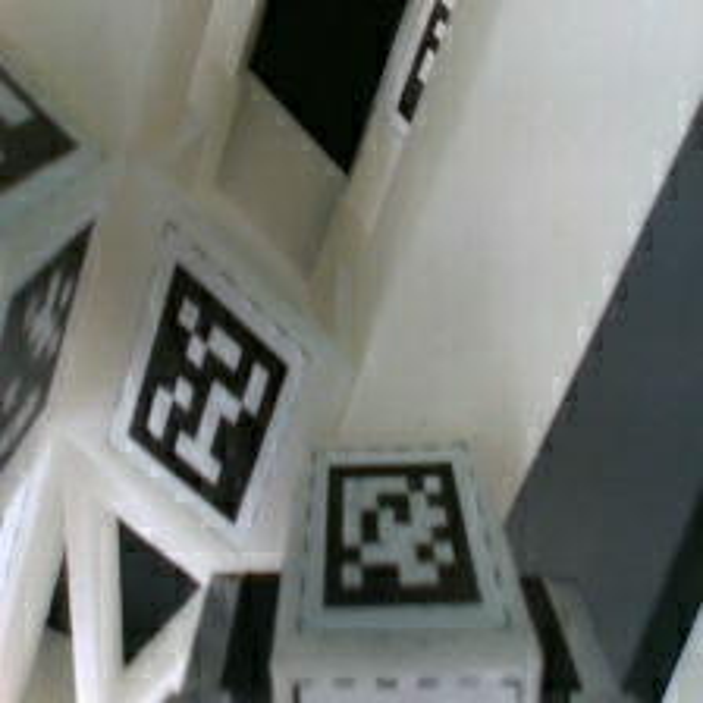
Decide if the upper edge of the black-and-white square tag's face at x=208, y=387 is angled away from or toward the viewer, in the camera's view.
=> Toward
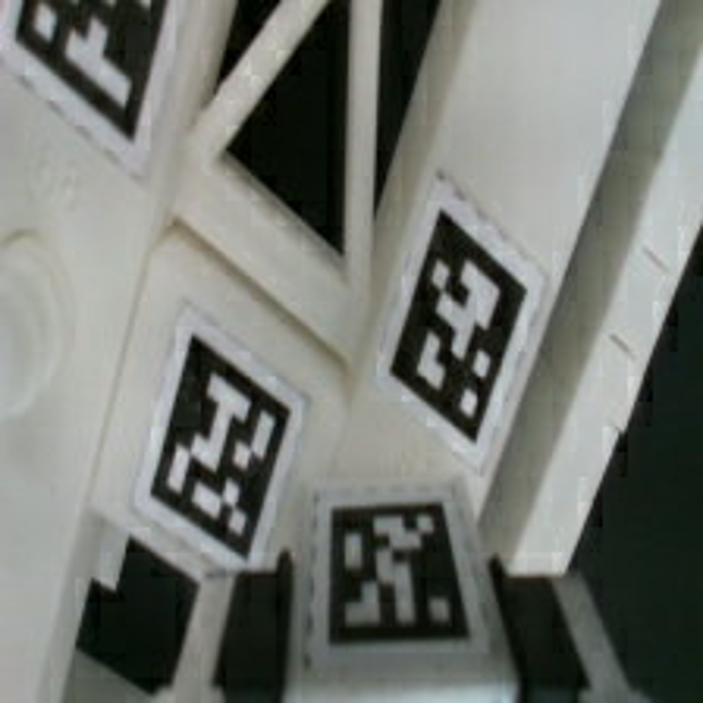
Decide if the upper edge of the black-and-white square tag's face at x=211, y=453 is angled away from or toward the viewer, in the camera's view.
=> Toward
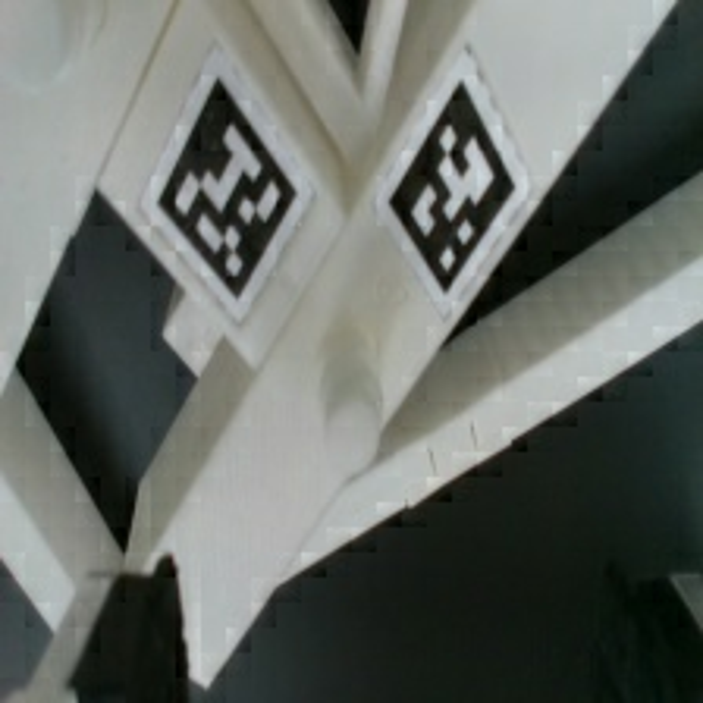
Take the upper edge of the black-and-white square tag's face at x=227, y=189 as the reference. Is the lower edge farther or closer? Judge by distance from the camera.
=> Farther
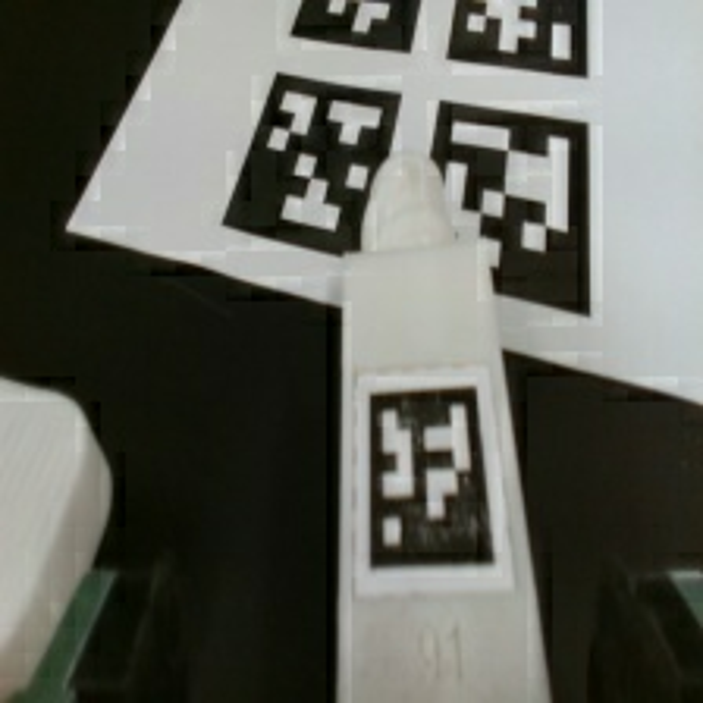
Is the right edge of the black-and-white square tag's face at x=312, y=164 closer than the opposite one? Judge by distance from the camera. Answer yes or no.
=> Yes
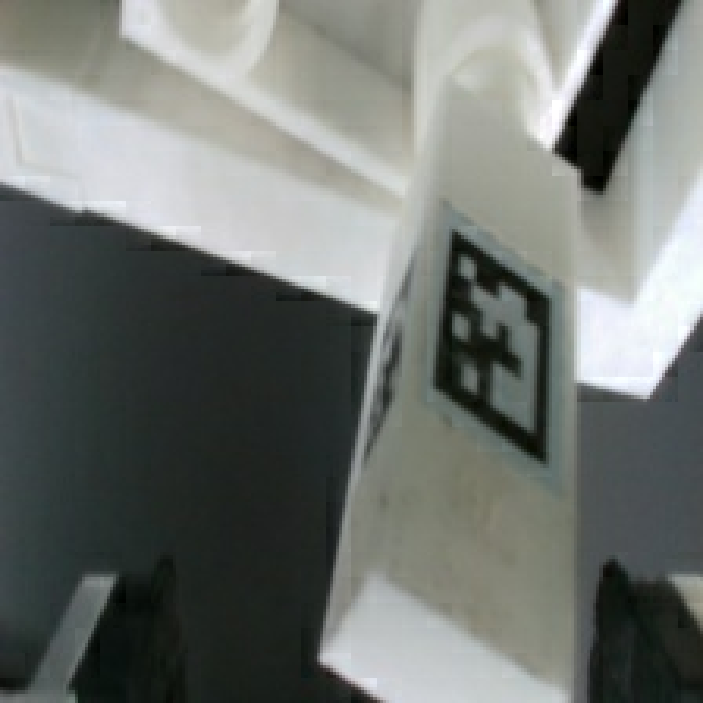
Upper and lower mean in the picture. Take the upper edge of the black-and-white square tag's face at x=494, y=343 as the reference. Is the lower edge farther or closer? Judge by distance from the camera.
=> Closer
